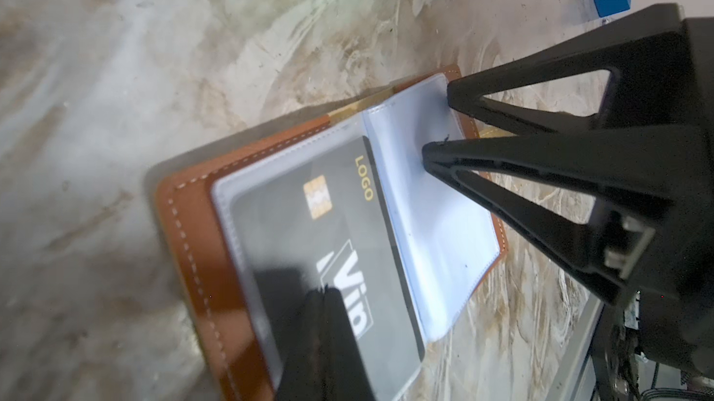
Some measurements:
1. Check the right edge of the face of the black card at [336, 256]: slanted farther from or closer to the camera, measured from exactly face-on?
Farther from the camera.
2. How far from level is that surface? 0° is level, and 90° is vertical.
1°.
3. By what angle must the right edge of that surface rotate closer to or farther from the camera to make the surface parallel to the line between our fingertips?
Turn it closer to the camera by 38°.
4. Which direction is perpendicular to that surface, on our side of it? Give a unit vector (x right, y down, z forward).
x=0.69, y=0.03, z=-0.72
